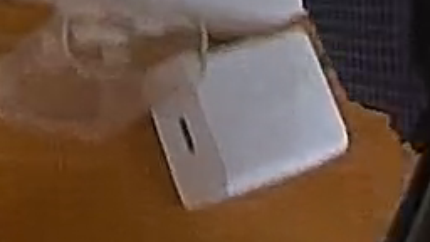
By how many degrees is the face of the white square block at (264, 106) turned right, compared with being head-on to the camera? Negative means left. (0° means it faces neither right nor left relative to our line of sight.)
34
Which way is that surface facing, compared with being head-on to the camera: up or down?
Up
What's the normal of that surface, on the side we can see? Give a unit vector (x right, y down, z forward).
(0.51, -0.28, -0.81)
